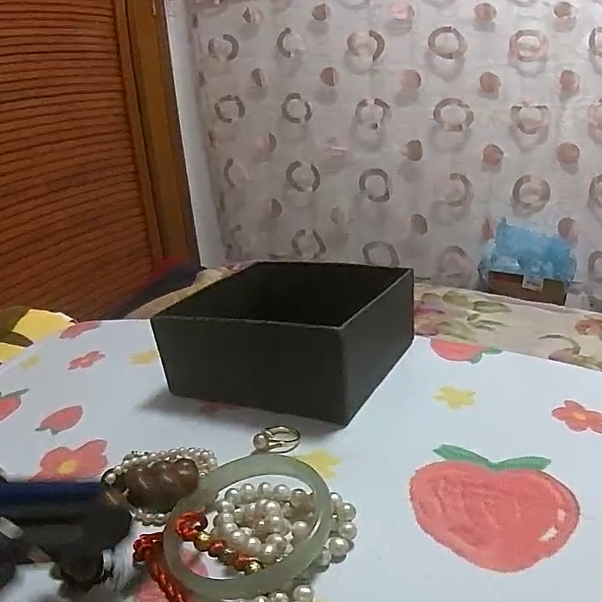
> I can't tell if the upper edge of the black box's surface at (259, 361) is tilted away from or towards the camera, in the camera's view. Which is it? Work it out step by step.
Normal (right, down, forward): x=-0.46, y=0.33, z=-0.83
Result: Towards.
